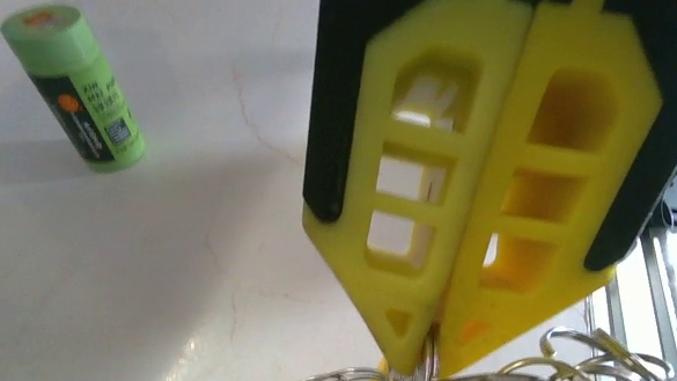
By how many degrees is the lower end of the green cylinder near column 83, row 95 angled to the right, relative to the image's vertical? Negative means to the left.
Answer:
30
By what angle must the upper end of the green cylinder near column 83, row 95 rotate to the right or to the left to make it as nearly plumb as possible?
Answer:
Turn it right by 1 degree
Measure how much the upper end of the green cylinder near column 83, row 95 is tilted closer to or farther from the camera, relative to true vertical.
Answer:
Farther by 1 degree
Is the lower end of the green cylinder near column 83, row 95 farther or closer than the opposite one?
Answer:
Farther
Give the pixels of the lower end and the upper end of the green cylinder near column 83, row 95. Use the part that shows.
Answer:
column 124, row 167 and column 31, row 8
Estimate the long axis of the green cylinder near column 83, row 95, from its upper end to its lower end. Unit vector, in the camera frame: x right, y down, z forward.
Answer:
(0.07, 0.73, 0.68)
